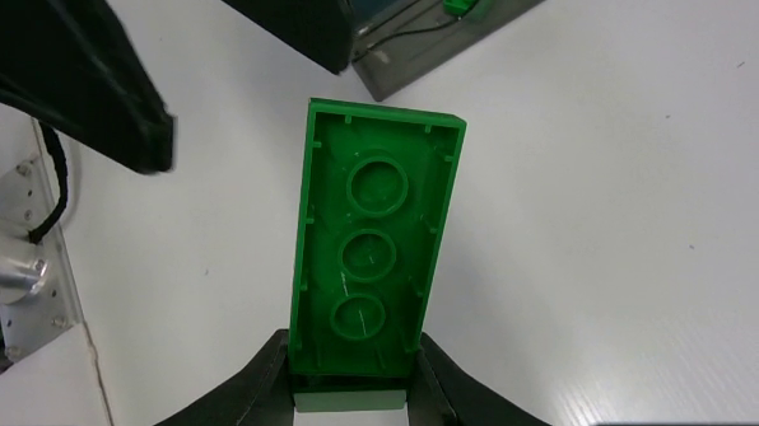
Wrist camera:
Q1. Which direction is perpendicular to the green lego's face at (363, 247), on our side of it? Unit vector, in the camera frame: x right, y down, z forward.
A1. (0.09, 0.24, -0.97)

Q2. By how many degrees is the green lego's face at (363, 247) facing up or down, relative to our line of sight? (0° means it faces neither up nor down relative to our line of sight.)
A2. 18° down

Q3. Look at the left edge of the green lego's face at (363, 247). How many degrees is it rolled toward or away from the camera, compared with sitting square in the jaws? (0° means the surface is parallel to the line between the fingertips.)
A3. 3° toward the camera

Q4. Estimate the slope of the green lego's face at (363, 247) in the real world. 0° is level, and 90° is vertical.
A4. 39°

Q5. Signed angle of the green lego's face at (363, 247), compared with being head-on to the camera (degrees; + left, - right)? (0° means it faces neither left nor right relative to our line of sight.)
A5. -4

